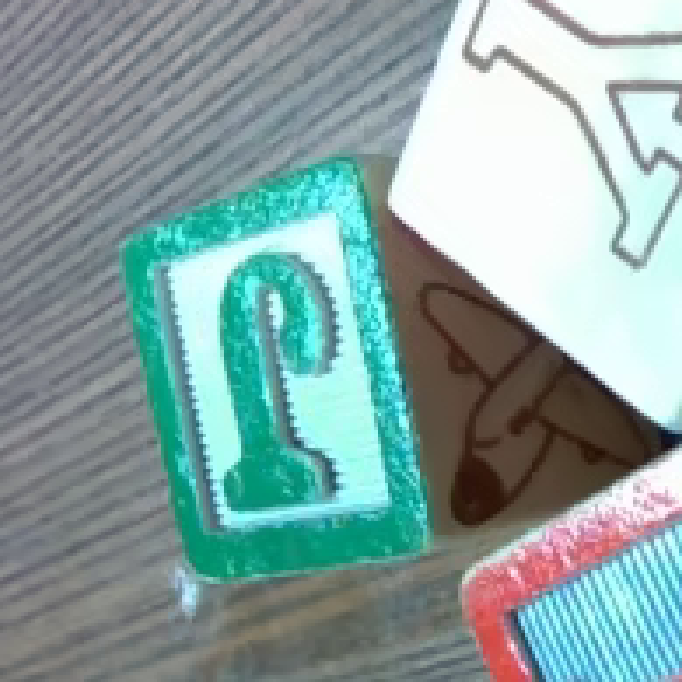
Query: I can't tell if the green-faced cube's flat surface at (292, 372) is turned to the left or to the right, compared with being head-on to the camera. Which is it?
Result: Left.
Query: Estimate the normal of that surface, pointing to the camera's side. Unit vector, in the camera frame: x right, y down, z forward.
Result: (-0.77, 0.06, -0.64)
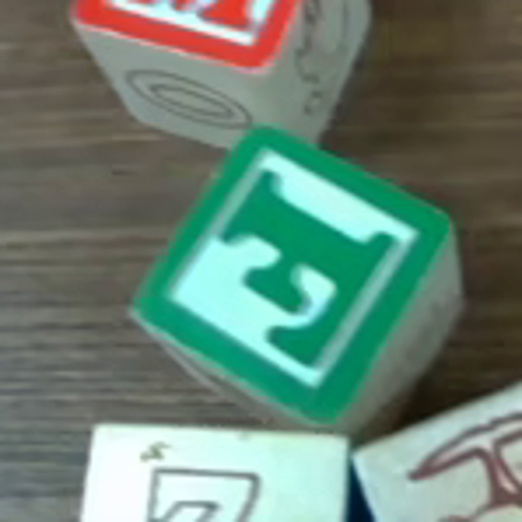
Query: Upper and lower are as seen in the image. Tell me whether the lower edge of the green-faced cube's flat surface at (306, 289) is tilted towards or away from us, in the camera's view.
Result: Towards.
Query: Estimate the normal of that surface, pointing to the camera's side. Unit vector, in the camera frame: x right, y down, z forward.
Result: (-0.22, -0.34, -0.92)
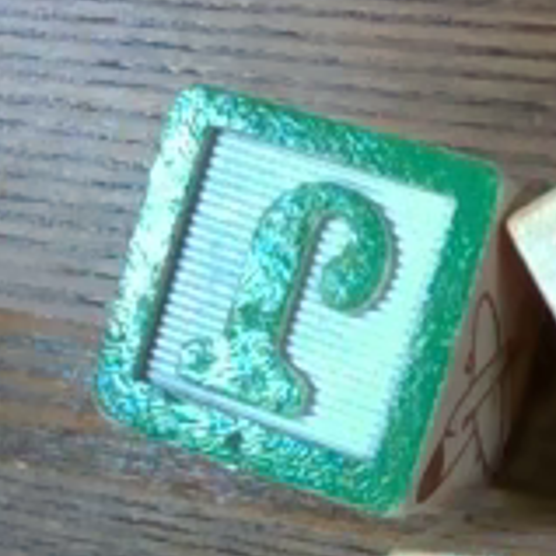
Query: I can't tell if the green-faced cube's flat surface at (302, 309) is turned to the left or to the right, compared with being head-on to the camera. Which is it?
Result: Left.
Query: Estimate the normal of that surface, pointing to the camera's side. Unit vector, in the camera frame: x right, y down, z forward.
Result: (-0.42, -0.09, -0.90)
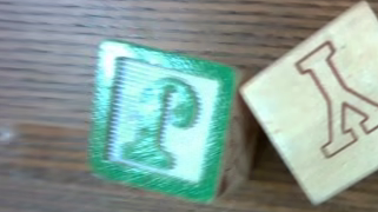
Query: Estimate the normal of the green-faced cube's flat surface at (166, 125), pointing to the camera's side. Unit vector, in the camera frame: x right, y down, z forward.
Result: (-0.39, -0.01, -0.92)
